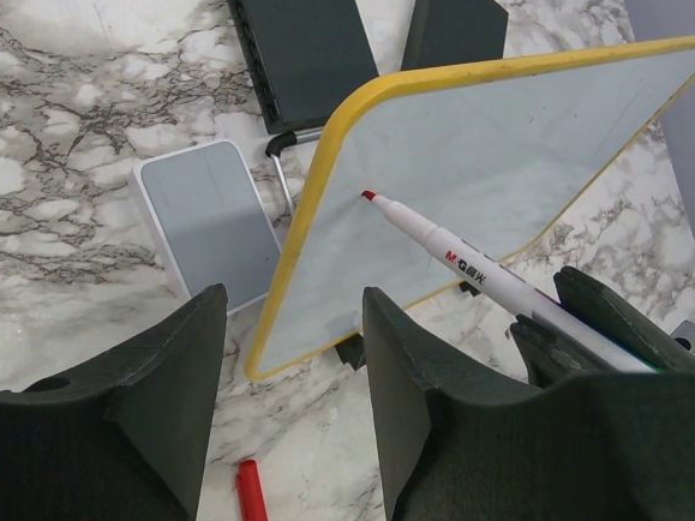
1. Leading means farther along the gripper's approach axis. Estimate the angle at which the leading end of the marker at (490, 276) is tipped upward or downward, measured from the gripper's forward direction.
down by 16°
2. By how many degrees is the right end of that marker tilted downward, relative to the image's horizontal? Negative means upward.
33
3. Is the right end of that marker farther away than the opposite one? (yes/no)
no
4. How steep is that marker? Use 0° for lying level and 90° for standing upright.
53°
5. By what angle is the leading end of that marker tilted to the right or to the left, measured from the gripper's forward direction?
left by 34°
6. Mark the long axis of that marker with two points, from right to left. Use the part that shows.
(648, 379) and (363, 192)
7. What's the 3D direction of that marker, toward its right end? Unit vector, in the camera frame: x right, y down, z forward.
[0.60, 0.50, -0.63]
